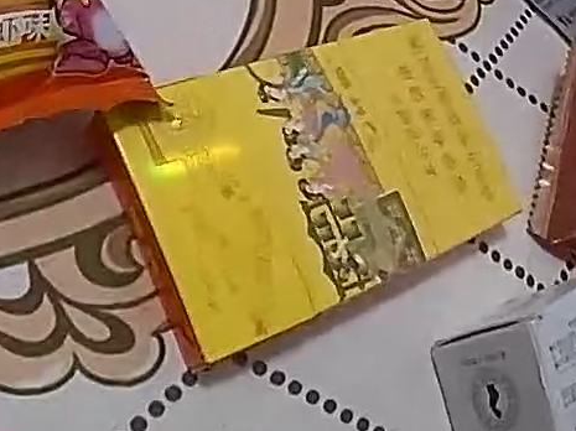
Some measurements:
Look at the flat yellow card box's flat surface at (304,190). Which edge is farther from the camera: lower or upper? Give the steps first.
Normal (right, down, forward): (0.47, -0.30, -0.83)
Result: Upper
